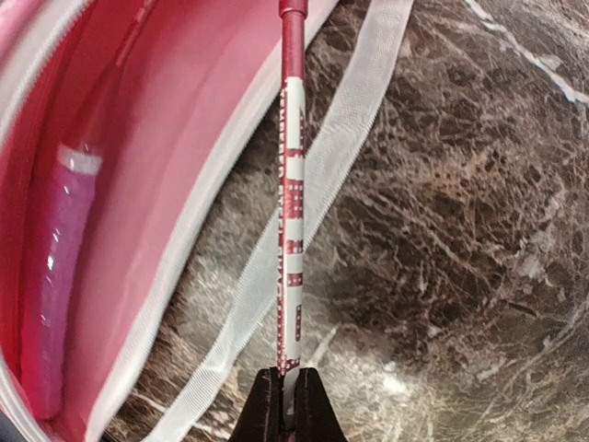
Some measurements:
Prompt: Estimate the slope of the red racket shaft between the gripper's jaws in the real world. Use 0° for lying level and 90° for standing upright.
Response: 3°.

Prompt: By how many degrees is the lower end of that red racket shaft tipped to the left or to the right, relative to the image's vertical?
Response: 1° left.

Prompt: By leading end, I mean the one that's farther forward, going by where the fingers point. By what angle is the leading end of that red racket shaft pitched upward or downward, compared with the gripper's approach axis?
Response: 70° up.

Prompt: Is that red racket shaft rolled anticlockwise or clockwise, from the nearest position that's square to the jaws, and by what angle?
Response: 1° clockwise.

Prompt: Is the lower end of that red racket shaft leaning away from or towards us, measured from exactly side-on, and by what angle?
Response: 8° away.

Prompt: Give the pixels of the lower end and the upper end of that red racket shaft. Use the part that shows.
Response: <287, 428> and <295, 0>

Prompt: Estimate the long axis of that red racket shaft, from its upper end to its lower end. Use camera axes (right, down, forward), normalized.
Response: x=-0.02, y=0.99, z=0.10

